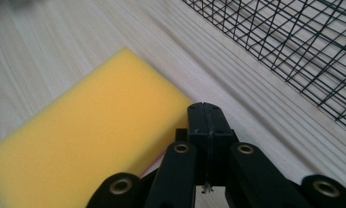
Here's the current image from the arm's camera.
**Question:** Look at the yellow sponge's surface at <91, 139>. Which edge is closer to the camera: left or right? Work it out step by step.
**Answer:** Normal (right, down, forward): [-0.14, -0.40, -0.90]
Result: Right

